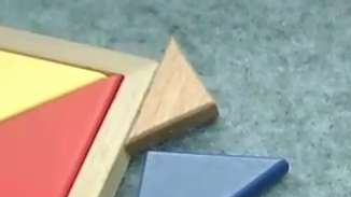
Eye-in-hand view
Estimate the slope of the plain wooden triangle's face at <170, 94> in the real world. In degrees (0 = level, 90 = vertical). 1 degree
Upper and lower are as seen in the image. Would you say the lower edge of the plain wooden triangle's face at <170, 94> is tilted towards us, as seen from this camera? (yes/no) yes
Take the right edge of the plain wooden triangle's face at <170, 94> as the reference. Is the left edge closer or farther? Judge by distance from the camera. farther
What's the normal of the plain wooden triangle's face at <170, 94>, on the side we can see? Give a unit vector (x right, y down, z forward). [-0.25, -0.59, -0.77]
